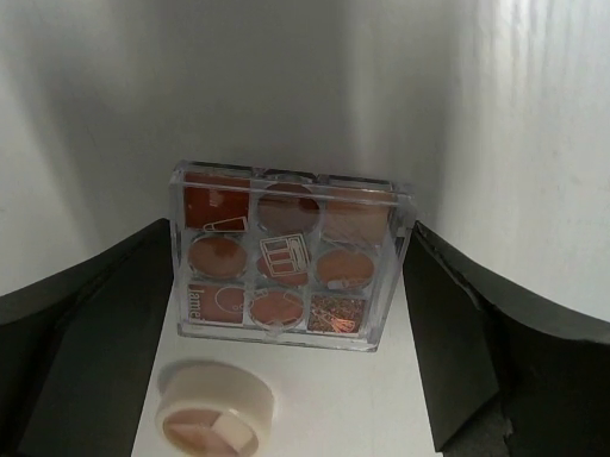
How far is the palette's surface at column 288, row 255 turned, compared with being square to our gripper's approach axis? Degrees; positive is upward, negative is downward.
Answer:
24
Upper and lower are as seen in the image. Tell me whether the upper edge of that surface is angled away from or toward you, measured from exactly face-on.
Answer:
Toward.
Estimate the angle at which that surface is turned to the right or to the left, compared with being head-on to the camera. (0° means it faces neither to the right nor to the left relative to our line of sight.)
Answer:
3° left.
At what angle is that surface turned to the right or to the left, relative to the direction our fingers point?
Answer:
0°.
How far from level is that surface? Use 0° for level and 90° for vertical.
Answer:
8°.
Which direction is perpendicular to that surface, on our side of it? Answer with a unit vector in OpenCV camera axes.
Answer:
[-0.01, 0.55, -0.83]
